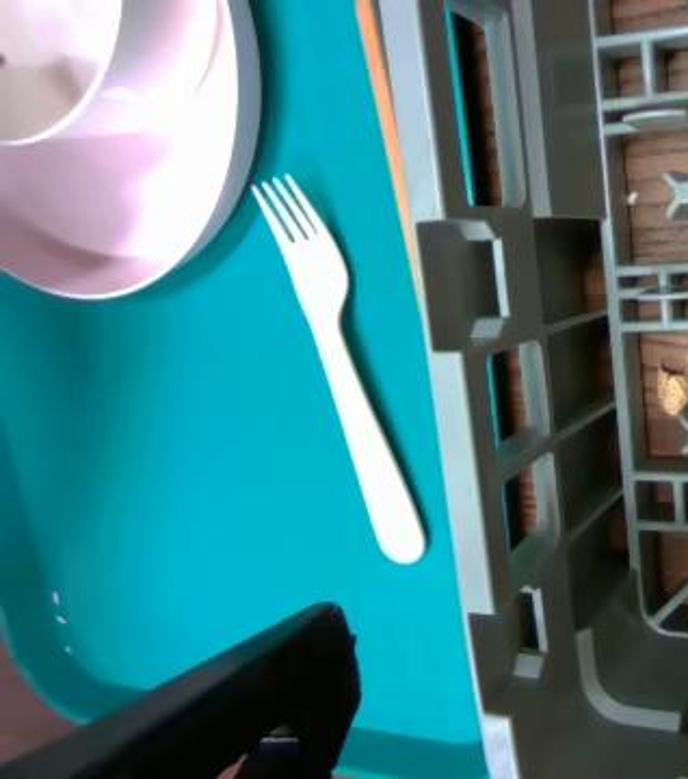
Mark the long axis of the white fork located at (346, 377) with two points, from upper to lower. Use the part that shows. (282, 177) and (407, 564)
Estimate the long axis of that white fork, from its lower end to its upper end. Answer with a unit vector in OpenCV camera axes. [-0.28, -0.96, -0.04]
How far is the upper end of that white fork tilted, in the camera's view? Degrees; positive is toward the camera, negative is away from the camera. 2
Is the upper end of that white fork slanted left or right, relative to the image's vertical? Left.
